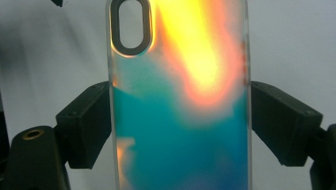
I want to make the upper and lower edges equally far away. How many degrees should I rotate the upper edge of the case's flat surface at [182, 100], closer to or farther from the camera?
turn it 2° farther from the camera

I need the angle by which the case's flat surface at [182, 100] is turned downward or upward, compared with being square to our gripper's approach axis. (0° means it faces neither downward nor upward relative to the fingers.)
17° up

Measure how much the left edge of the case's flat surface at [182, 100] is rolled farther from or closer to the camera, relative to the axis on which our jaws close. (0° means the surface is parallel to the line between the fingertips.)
0°

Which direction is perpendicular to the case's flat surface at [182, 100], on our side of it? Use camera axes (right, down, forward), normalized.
[0.01, 0.01, -1.00]

